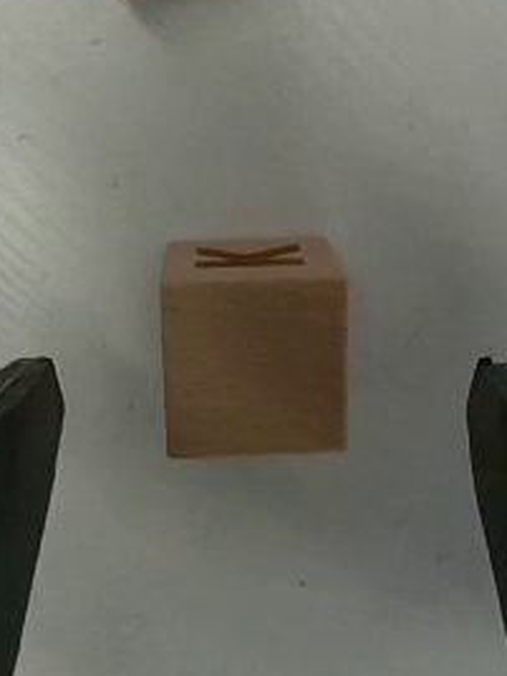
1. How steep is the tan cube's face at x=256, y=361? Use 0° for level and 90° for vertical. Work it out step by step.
Normal (right, down, forward): (0.03, 0.34, -0.94)
Up: (0.05, 0.30, -0.95)
Result: 2 deg
